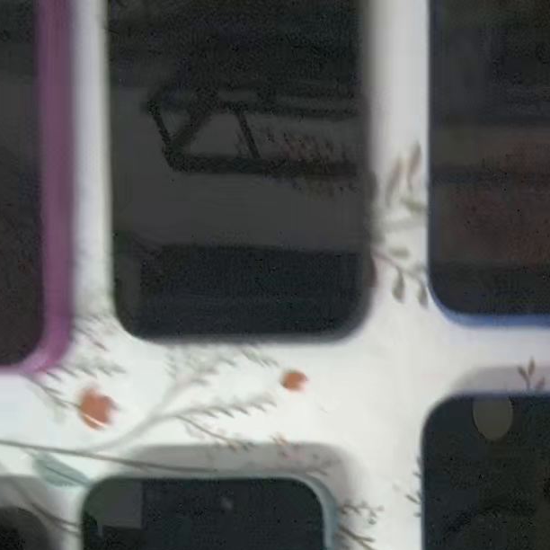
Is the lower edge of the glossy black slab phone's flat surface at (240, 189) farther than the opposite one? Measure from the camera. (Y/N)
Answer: N
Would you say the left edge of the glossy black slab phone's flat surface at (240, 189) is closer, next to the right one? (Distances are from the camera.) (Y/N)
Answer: N
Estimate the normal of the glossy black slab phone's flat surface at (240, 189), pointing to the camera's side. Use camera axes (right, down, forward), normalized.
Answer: x=-0.43, y=-0.27, z=-0.86
